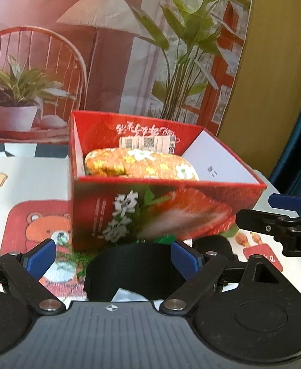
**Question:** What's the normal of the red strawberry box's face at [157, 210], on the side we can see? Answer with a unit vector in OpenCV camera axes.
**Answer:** [0.30, 0.60, -0.74]

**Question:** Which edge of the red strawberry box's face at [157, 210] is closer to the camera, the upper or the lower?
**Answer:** Upper

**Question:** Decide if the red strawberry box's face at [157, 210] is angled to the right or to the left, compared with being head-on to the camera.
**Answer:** Right

